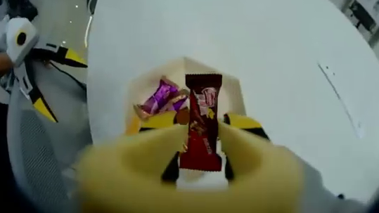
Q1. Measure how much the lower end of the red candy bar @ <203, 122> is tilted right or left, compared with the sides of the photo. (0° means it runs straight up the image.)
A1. 4 degrees left

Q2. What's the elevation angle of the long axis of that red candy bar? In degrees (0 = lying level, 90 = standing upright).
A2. 6 degrees

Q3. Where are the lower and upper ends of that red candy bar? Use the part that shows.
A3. <199, 170> and <205, 72>

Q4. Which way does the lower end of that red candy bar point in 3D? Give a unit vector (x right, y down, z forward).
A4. (-0.09, 0.98, -0.16)

